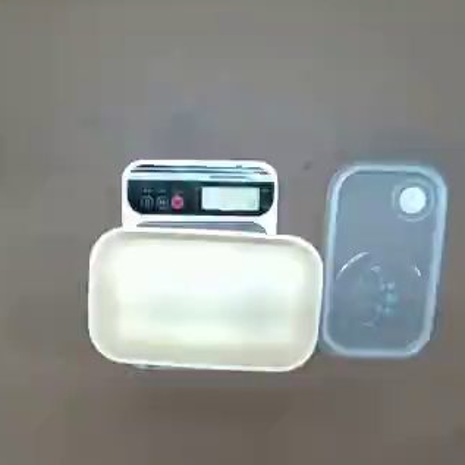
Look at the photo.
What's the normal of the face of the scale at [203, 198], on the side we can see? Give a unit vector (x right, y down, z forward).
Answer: (0.04, 0.01, -1.00)
